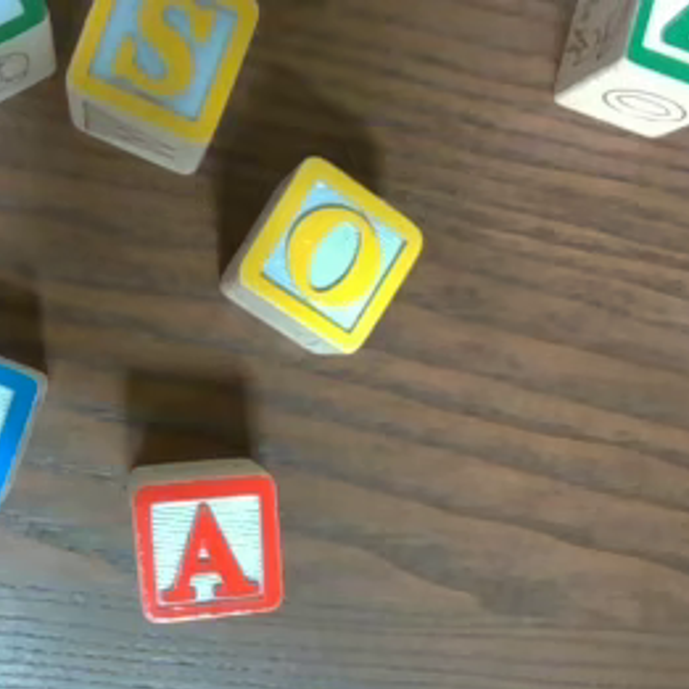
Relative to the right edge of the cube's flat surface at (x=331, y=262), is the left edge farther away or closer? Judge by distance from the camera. Closer.
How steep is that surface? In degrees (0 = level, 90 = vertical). 2°.
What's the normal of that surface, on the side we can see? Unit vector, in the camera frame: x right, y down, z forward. x=0.25, y=0.00, z=-0.97
